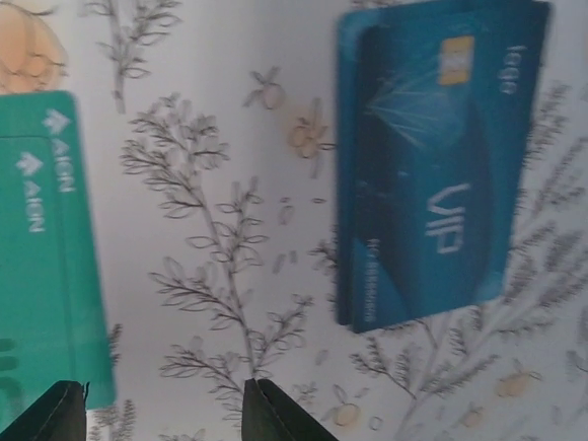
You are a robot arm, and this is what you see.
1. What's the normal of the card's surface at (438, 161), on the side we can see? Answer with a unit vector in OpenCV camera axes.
x=0.46, y=0.28, z=-0.84
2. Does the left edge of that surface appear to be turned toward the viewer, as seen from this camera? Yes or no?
yes
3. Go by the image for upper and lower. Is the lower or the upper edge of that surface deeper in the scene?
the lower edge
